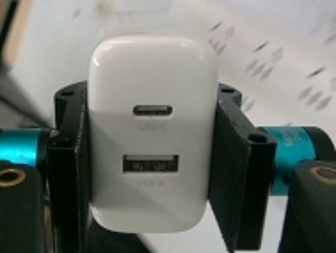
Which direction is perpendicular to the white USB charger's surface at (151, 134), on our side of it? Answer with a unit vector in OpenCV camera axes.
x=0.12, y=0.35, z=-0.93
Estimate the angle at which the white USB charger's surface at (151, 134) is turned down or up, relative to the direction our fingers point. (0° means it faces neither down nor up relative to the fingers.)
Up by 3°.
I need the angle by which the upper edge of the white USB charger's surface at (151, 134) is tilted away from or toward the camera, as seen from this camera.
Toward by 22°.
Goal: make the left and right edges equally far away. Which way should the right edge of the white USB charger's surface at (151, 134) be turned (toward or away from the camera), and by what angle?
Turn it toward the camera by 5°.
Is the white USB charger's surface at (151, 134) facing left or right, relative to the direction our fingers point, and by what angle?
Left by 3°.
